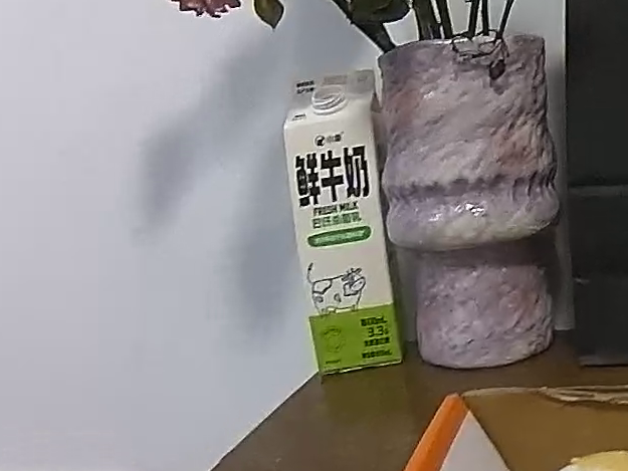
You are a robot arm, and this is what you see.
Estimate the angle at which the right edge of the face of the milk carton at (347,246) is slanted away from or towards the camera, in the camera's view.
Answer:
11 deg towards
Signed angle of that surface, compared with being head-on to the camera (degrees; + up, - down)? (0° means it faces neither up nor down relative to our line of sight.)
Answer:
-8
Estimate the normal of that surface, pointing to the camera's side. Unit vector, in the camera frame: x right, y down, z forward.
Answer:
[-0.23, 0.13, -0.96]
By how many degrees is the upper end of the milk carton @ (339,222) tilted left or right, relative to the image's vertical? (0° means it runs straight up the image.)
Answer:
5 deg left
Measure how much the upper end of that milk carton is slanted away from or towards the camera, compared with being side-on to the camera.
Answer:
5 deg towards
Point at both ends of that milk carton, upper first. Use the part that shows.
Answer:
(331,75) and (357,370)
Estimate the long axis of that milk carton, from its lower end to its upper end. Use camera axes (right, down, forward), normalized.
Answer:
[-0.13, -0.99, -0.09]
